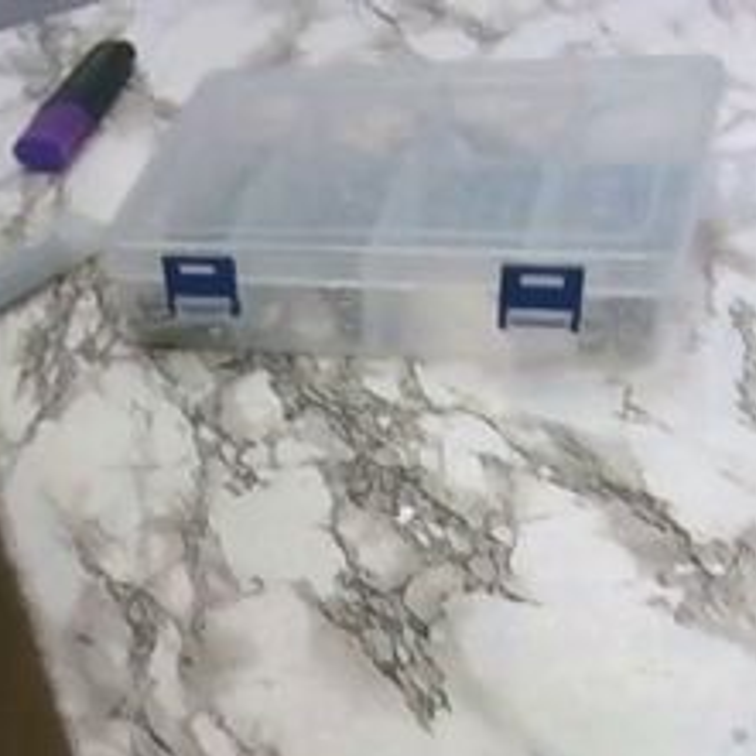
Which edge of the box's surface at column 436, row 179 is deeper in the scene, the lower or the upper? upper
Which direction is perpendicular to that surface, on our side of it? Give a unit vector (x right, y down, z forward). x=-0.04, y=-0.83, z=-0.55
